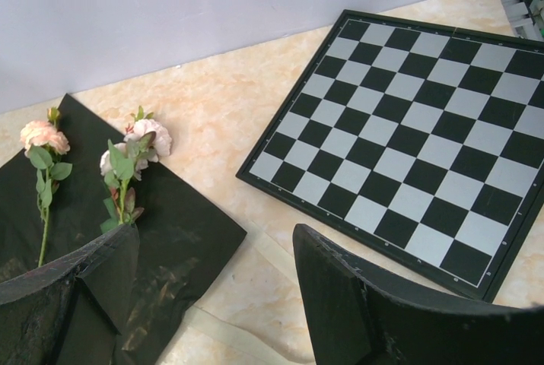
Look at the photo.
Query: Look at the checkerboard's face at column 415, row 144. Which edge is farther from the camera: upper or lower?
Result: Upper
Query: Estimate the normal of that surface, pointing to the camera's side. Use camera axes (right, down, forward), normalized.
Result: [-0.23, -0.37, -0.90]
